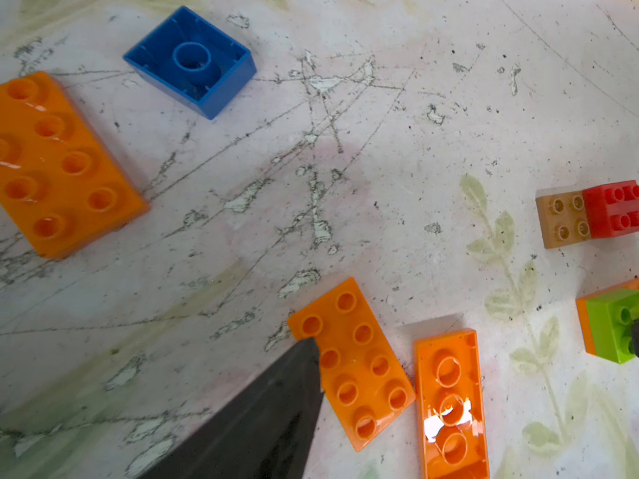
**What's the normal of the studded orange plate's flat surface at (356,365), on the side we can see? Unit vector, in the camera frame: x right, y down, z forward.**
(0.02, -0.08, -1.00)

